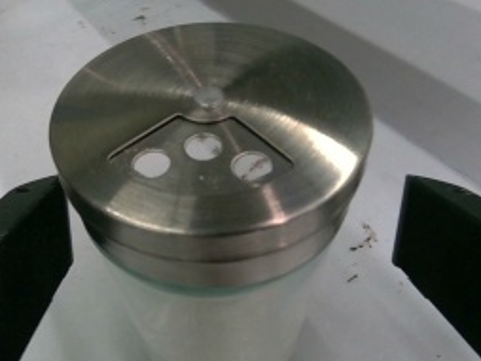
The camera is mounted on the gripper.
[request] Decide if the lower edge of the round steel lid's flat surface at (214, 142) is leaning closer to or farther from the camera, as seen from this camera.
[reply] Closer
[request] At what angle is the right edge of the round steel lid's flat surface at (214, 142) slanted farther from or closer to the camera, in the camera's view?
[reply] 3 degrees closer
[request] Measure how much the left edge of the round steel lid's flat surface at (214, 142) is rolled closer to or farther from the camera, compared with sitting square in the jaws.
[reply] 5 degrees farther
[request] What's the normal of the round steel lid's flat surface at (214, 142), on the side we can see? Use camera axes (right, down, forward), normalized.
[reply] x=0.01, y=-0.63, z=-0.77
